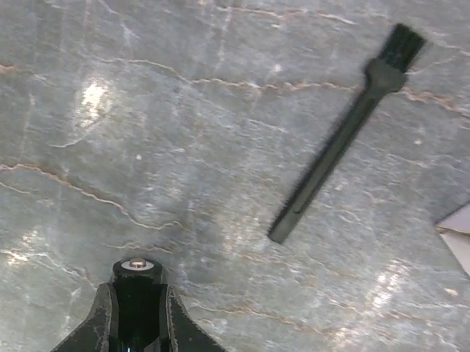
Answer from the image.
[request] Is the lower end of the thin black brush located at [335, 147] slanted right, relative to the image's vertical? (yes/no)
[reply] no
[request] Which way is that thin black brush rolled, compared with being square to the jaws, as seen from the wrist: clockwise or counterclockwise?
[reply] clockwise
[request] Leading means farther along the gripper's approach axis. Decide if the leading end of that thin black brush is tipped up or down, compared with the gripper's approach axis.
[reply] up
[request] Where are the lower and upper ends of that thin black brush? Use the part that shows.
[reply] [273, 240] and [414, 29]
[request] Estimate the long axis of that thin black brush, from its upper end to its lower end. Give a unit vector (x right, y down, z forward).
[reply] (-0.51, 0.86, 0.02)
